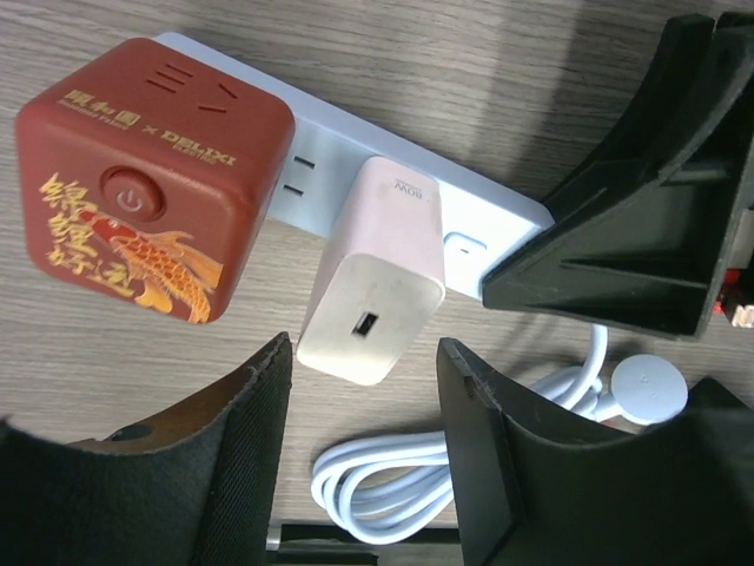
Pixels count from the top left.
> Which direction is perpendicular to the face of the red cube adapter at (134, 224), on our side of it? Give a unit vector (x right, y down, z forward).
(-0.03, 0.60, -0.80)
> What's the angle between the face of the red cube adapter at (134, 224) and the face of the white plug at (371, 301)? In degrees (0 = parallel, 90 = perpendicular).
2°
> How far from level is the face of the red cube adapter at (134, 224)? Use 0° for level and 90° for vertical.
14°
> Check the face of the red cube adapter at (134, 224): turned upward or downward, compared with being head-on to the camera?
down
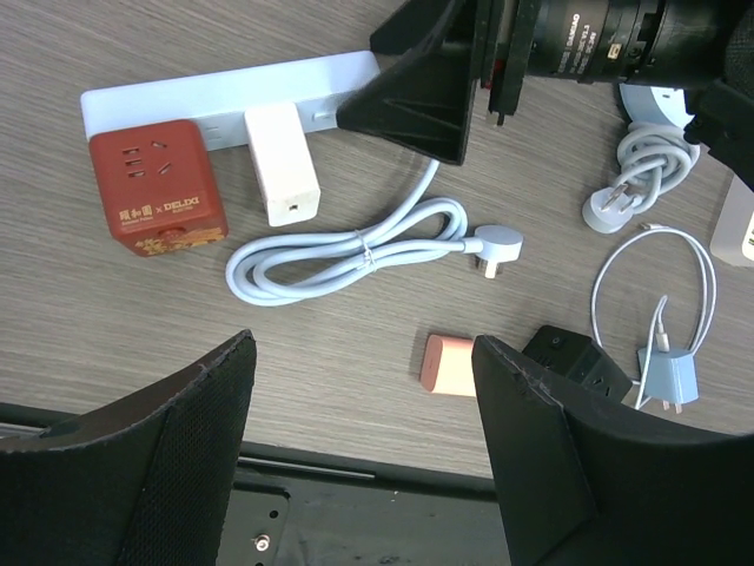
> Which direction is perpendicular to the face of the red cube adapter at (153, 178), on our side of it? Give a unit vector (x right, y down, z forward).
(0.24, -0.17, -0.96)
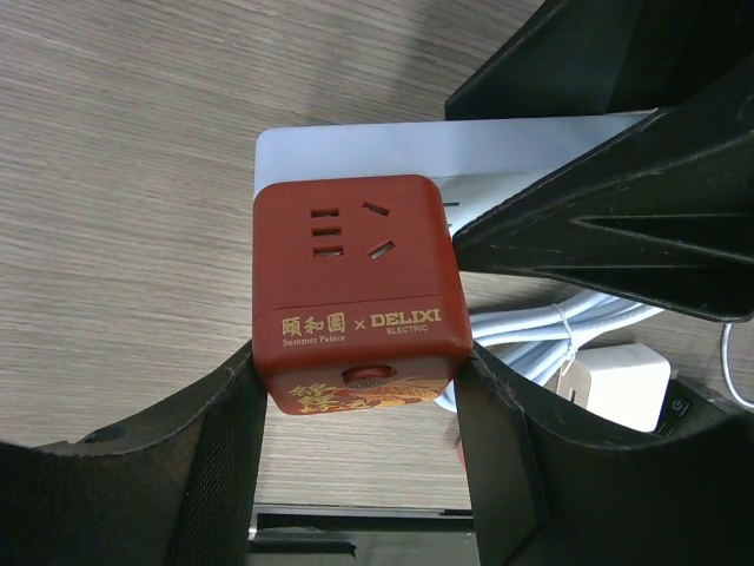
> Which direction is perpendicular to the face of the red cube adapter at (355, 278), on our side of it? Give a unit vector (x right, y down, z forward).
(0.03, -0.47, -0.88)
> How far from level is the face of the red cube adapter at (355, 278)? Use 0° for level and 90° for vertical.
50°
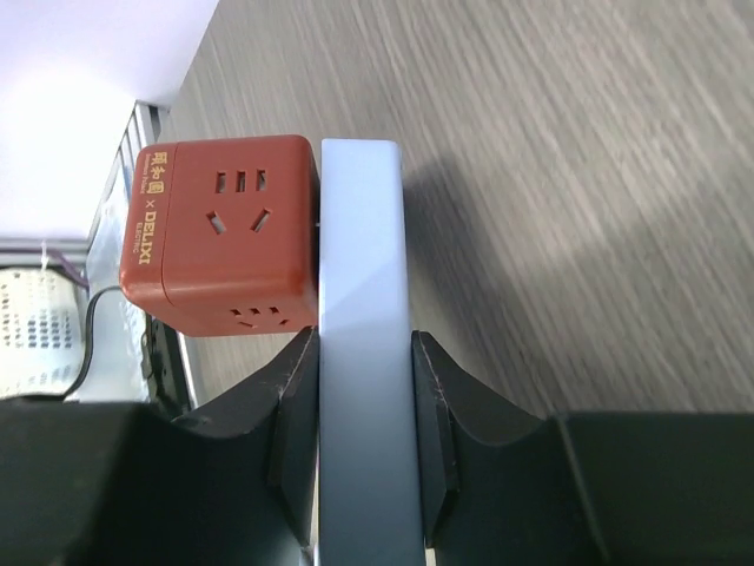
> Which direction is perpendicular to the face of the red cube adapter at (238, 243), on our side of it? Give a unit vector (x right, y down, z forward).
(-0.01, -0.33, -0.94)
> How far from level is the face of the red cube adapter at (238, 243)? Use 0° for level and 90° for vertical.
50°
